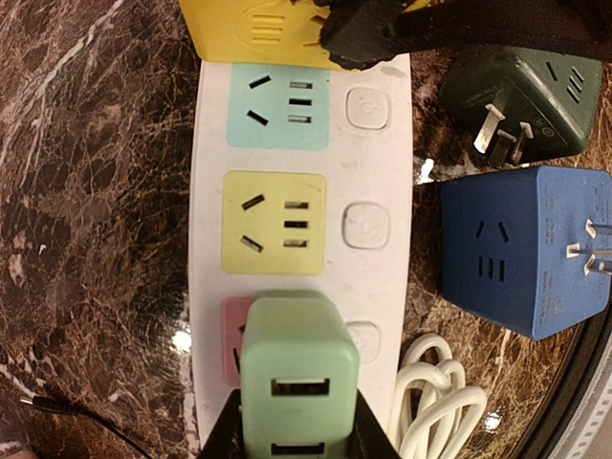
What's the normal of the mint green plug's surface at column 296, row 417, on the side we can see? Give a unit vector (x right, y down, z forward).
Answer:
[0.08, 0.03, -1.00]
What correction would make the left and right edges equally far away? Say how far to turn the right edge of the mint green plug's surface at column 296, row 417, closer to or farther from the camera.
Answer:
turn it closer to the camera by 4°
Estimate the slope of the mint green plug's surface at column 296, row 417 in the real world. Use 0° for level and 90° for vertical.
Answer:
3°
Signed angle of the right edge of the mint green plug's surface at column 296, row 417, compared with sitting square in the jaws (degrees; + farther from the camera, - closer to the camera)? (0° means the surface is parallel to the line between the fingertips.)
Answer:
4
